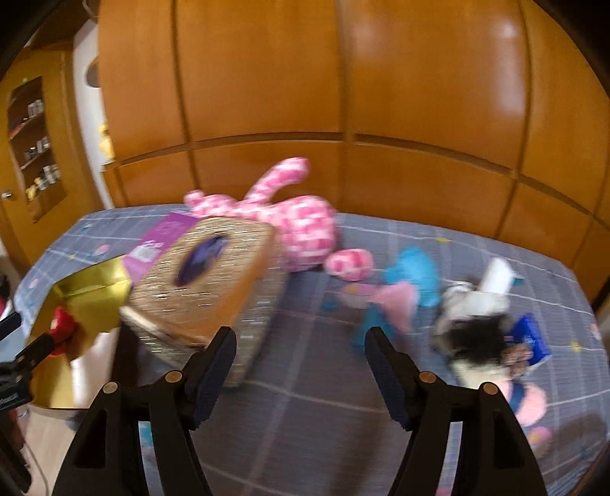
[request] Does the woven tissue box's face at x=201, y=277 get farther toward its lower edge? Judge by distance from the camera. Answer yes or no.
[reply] no
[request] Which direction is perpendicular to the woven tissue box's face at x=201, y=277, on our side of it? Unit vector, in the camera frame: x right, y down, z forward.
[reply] [0.03, -0.77, -0.63]
